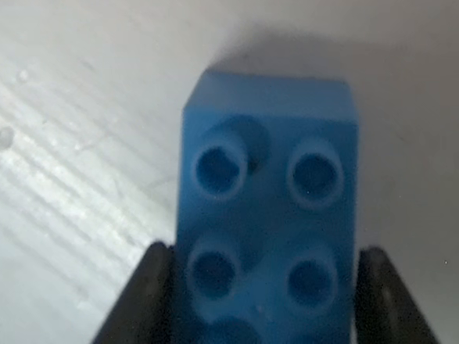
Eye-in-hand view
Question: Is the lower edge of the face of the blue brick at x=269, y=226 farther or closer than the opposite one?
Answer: farther

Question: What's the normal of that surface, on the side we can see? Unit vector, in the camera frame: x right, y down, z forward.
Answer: [-0.02, 0.28, -0.96]

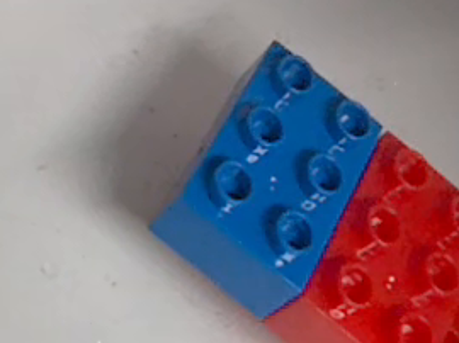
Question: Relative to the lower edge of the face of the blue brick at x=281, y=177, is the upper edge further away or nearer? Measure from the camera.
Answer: further away

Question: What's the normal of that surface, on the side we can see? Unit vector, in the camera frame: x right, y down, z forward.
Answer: [0.36, -0.37, -0.86]

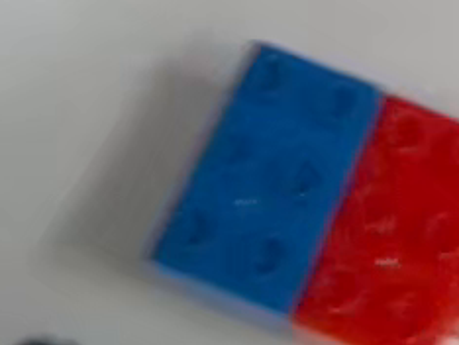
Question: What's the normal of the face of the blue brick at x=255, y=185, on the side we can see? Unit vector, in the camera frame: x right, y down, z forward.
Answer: [-0.17, -0.27, -0.95]

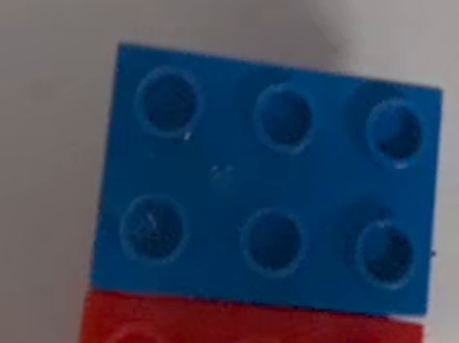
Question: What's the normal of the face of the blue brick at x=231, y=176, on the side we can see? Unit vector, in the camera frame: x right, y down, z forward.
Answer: [0.08, -0.08, -0.99]

